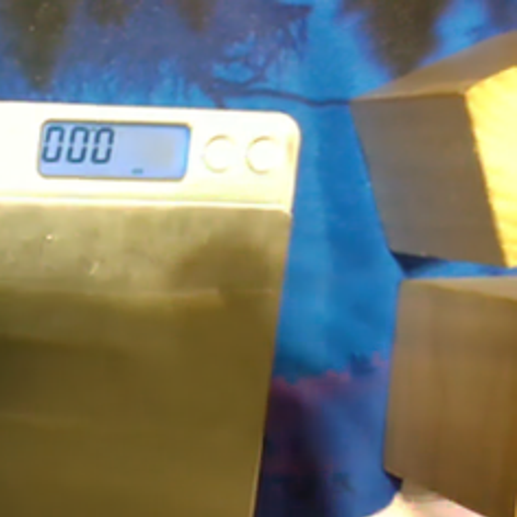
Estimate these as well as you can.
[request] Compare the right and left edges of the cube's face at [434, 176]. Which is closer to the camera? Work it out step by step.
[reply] Normal (right, down, forward): [-0.85, 0.35, -0.39]
Result: right
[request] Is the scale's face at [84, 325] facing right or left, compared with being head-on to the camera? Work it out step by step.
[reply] Normal (right, down, forward): [0.45, 0.10, -0.89]
Result: right
